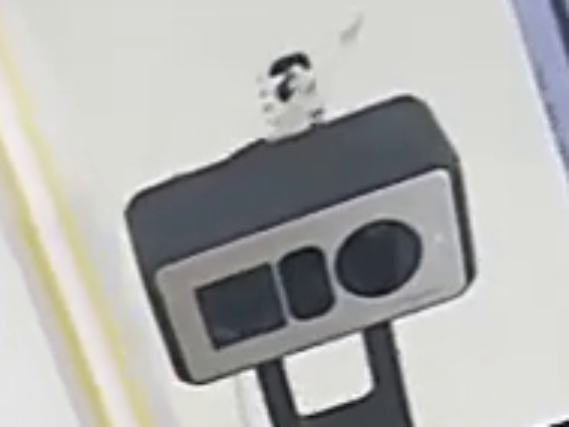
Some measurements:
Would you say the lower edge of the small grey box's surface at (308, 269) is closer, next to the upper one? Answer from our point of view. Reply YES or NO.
NO
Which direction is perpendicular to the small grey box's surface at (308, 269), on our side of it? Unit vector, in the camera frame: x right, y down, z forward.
(0.18, 0.43, -0.88)
